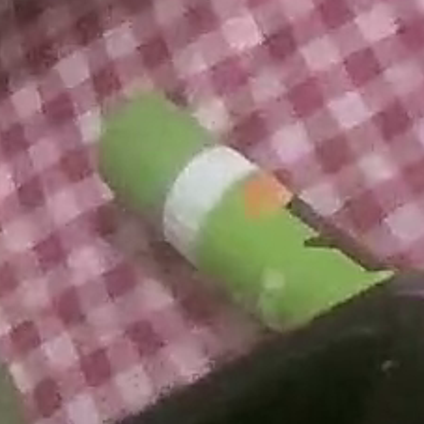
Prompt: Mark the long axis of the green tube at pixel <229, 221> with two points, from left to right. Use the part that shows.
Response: <106, 113> and <357, 324>

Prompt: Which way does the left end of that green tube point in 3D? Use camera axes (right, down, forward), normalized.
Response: (-0.67, -0.52, 0.54)

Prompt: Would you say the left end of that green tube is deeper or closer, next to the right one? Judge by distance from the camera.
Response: deeper

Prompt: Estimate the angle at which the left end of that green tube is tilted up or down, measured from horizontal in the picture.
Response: 40 degrees up

